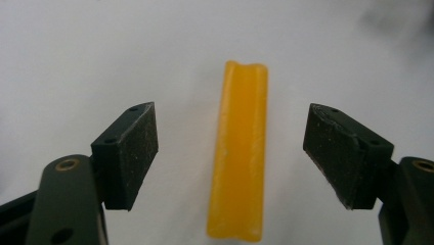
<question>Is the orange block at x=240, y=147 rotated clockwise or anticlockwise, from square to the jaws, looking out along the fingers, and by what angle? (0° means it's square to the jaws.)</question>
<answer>7° clockwise.</answer>
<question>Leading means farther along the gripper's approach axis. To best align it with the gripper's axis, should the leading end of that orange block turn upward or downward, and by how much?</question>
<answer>Turn it 55° down.</answer>
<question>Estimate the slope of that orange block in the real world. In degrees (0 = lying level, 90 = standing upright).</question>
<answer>0°.</answer>
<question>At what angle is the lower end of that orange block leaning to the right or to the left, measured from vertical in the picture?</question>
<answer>4° left.</answer>
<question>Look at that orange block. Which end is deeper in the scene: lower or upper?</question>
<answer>Upper.</answer>
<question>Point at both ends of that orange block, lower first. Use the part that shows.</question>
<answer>x=233, y=239 and x=246, y=62</answer>
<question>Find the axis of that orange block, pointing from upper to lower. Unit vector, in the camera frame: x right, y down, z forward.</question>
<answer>[-0.10, 0.95, -0.30]</answer>
